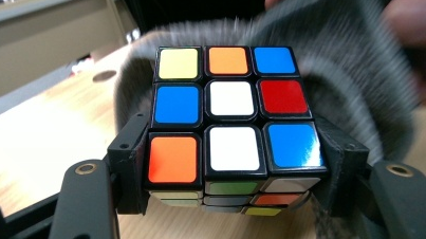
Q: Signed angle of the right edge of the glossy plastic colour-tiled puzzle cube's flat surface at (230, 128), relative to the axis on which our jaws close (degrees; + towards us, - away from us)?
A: 2
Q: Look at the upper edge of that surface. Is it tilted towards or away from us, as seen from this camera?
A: away from us
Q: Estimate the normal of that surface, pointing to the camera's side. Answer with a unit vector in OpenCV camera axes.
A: [0.02, -0.47, -0.88]
